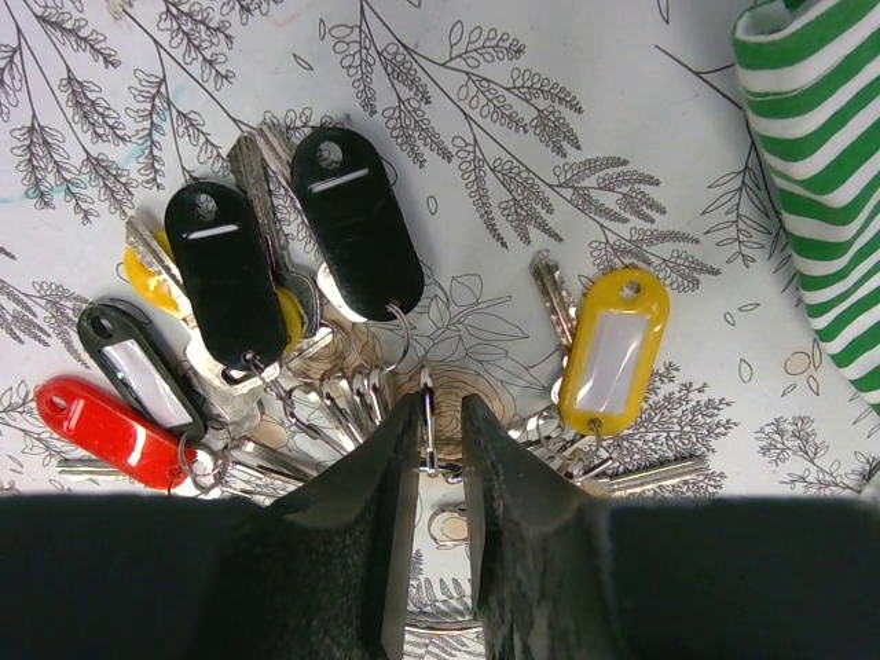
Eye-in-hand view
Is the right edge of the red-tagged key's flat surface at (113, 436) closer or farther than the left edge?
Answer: closer
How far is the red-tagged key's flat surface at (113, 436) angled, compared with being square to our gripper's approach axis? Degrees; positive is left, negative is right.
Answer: 4
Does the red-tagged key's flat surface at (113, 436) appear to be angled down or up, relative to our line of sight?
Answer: down
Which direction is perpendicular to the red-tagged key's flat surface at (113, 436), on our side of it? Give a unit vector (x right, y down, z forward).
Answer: [-0.08, 0.37, -0.93]
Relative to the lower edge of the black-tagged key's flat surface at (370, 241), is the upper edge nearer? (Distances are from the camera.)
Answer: yes
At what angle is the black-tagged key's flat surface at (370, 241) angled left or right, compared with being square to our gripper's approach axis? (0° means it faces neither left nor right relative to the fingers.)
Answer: 0°
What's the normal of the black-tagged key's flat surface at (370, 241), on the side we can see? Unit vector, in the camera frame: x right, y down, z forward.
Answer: [-0.01, 0.40, -0.92]
